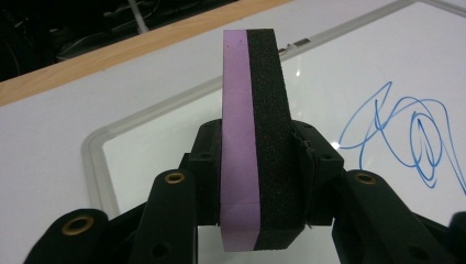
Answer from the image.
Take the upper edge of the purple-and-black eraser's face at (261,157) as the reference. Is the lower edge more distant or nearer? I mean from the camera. Nearer
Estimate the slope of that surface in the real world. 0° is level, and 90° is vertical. 10 degrees
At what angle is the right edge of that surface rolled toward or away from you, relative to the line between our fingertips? 1 degree away
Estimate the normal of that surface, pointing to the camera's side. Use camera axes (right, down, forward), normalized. [0.01, -0.53, -0.85]
